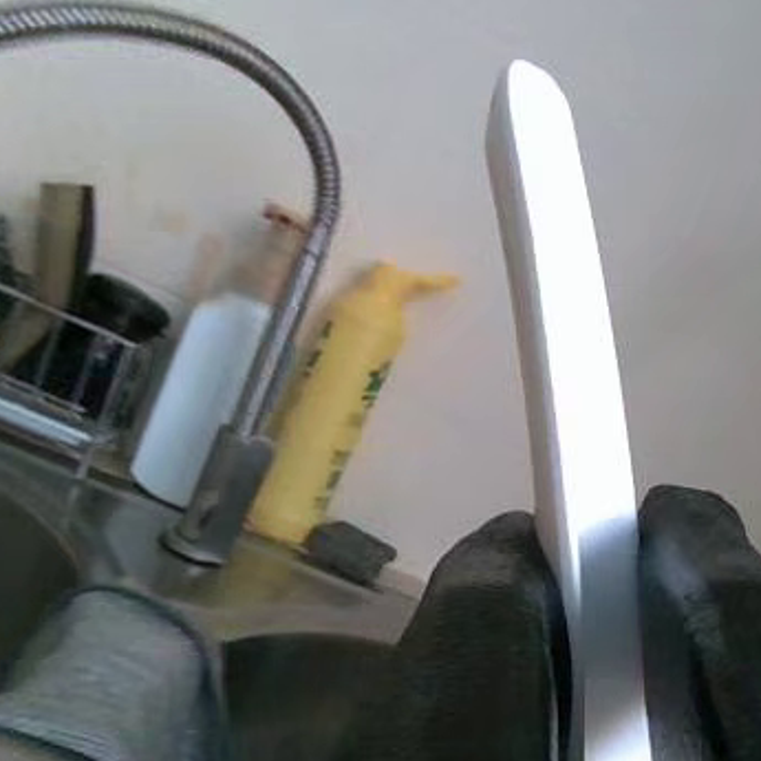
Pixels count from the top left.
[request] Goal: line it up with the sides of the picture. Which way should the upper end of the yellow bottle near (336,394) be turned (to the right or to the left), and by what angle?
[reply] turn it 24° left
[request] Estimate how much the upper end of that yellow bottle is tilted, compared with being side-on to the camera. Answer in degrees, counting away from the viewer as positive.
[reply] -3
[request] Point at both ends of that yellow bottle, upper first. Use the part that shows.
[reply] (399,250) and (273,539)
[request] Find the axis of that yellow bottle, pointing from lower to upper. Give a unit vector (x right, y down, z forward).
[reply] [0.40, -0.91, -0.03]
